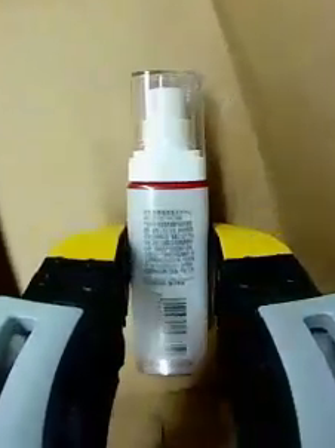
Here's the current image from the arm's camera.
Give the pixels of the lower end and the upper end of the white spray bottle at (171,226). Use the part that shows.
(172,376) and (170,71)
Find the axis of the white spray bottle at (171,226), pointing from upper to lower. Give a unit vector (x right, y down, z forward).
(0.00, 1.00, 0.08)
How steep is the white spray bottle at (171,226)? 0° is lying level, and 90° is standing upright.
6°
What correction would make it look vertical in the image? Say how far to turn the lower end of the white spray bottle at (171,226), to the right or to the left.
0°
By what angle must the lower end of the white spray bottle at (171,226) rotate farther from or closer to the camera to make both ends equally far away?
Turn it closer to the camera by 6°
